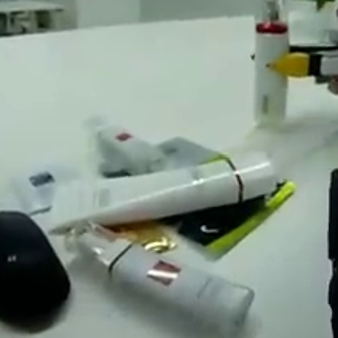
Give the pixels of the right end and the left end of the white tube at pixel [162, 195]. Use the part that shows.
[275, 170] and [46, 206]
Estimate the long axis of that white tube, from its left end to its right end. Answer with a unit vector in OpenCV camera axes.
(0.99, -0.17, 0.04)
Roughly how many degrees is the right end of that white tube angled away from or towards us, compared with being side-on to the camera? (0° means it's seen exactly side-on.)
0°.
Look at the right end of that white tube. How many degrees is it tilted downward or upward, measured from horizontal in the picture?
Up by 9°.
